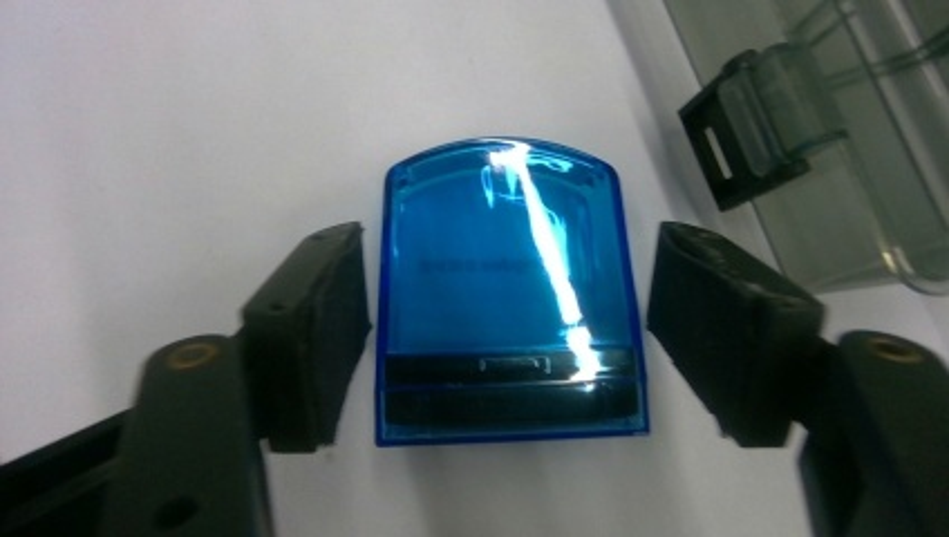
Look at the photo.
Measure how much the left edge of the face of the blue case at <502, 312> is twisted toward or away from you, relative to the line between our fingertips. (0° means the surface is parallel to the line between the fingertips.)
toward me by 2 deg

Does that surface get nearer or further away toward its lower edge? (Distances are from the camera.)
nearer

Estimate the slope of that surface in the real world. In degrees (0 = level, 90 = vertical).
3 deg

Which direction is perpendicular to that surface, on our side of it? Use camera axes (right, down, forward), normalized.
x=0.04, y=-0.23, z=-0.97

